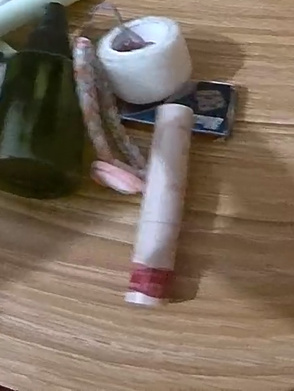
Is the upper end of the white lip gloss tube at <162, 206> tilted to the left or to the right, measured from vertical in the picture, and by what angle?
9° right

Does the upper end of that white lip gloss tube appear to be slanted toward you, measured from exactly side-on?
no

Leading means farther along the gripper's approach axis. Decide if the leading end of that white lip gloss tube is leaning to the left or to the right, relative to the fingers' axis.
right

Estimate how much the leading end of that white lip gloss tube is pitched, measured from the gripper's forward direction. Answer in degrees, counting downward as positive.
-30

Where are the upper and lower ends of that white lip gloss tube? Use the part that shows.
<176, 104> and <145, 305>

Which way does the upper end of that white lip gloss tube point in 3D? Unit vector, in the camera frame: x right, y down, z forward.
x=0.14, y=-0.97, z=0.21

